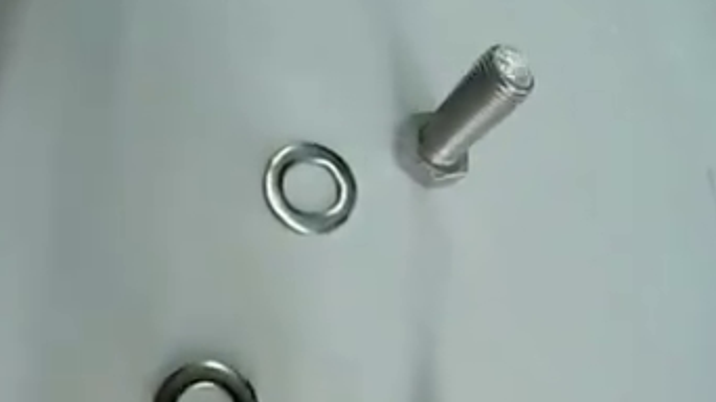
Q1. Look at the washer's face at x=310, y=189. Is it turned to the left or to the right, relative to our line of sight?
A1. right

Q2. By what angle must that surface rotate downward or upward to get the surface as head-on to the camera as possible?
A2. turn it down by 22°

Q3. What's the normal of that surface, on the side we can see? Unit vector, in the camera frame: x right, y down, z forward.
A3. (0.32, -0.34, -0.89)

